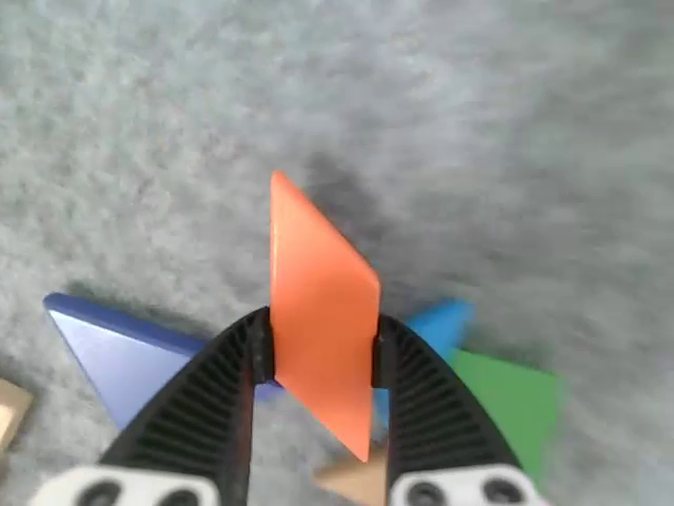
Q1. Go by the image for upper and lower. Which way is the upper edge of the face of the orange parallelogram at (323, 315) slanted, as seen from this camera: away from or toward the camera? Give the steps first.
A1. Normal (right, down, forward): (-0.07, 0.30, -0.95)
Result: toward

